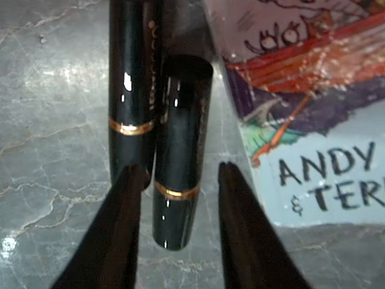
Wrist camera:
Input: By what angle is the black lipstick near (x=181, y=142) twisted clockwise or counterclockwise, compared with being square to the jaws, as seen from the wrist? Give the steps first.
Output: Ends: upper (x=192, y=55); lower (x=168, y=249)
Axis, lower to upper (right, down, forward): x=0.13, y=-0.77, z=-0.62
Fingers: x=-0.03, y=-0.75, z=0.66
Result: 6° clockwise
